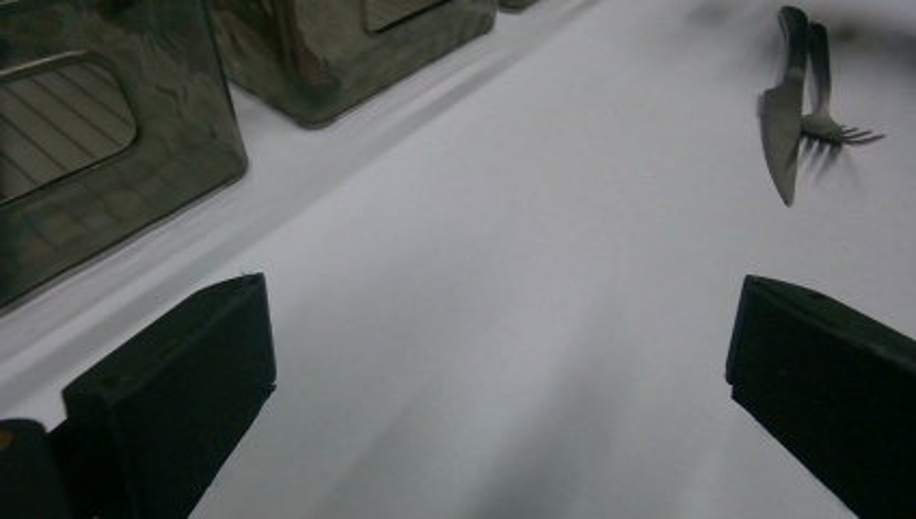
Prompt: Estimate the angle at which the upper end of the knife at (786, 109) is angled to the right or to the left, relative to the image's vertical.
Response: 9° to the right

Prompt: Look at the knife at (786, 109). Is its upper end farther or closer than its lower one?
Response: farther

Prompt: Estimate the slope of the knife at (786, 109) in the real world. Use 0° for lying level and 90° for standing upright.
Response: 2°

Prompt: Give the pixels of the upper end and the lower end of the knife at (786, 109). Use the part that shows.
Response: (802, 3) and (772, 204)

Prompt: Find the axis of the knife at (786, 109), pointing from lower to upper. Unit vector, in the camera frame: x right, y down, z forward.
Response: (0.47, -0.68, 0.56)

